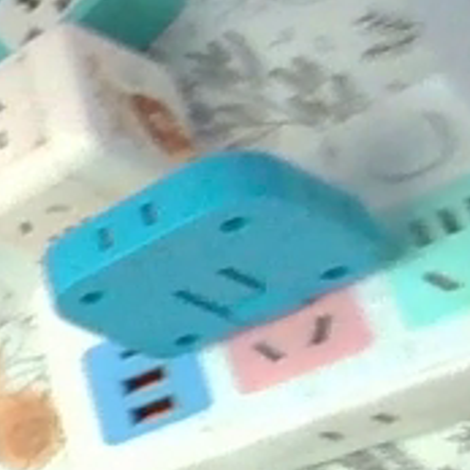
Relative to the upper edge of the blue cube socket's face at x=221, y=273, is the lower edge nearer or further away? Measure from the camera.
Further away
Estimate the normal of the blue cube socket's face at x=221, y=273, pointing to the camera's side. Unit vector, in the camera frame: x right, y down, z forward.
[0.26, 0.78, -0.57]
